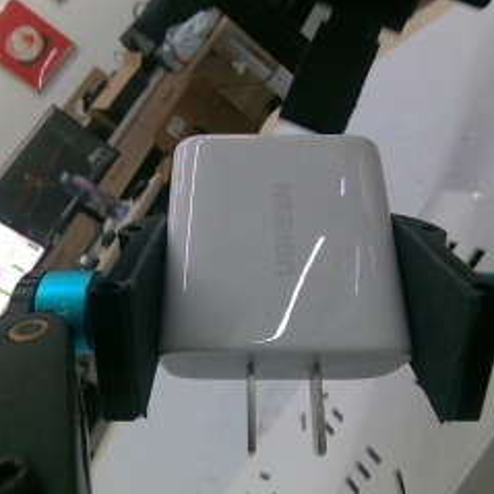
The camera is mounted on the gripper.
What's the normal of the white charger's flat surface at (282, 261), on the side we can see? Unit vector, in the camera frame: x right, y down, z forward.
x=0.00, y=-0.39, z=-0.92
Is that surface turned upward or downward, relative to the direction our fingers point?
Up.
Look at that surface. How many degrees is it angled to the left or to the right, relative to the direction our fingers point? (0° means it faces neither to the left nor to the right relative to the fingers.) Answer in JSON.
{"direction": "left", "degrees": 2}
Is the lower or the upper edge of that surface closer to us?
Lower.
